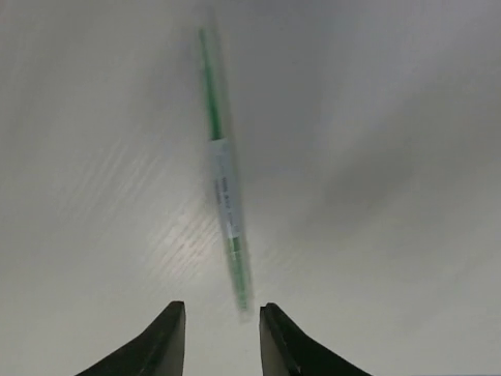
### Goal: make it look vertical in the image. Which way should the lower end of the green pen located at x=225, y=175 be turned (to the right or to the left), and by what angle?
turn it 8 degrees to the left

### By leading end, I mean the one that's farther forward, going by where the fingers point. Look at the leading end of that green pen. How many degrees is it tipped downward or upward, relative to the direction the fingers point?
64 degrees upward

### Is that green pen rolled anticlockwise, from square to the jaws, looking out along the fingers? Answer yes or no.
yes

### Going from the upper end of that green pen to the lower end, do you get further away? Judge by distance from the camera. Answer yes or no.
yes

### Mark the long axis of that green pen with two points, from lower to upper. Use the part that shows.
x=244, y=311 and x=204, y=22

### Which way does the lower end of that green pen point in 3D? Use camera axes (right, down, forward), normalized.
x=0.11, y=0.96, z=0.25

